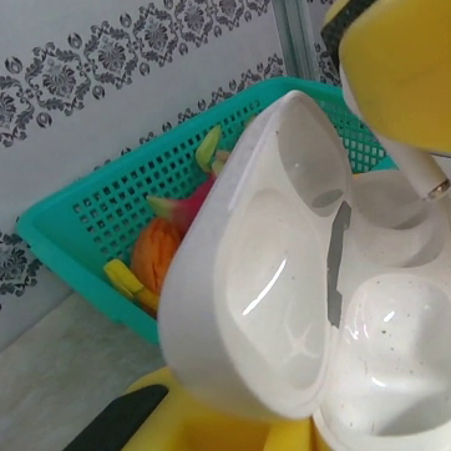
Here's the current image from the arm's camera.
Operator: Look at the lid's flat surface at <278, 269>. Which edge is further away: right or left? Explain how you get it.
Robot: Normal (right, down, forward): (0.70, -0.40, -0.59)
Result: Right.
